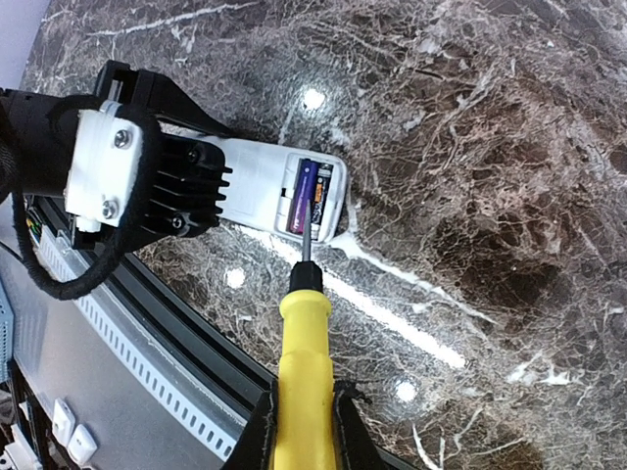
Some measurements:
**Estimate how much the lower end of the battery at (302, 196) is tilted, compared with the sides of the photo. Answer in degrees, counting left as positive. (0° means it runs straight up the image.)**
15

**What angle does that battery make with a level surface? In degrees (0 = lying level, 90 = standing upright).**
1°

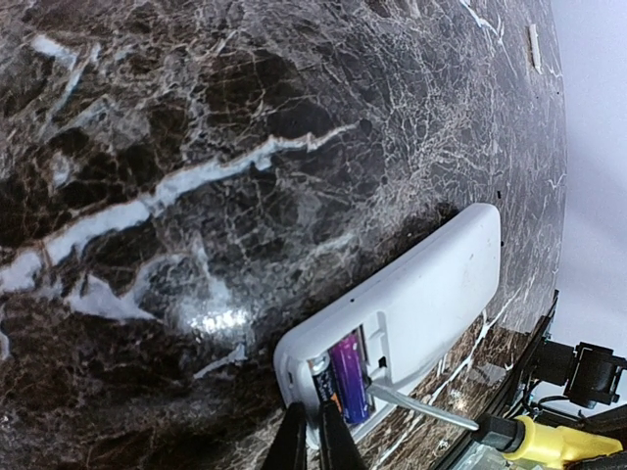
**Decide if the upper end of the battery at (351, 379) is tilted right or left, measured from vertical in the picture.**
left

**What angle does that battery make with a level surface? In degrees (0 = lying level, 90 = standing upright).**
0°

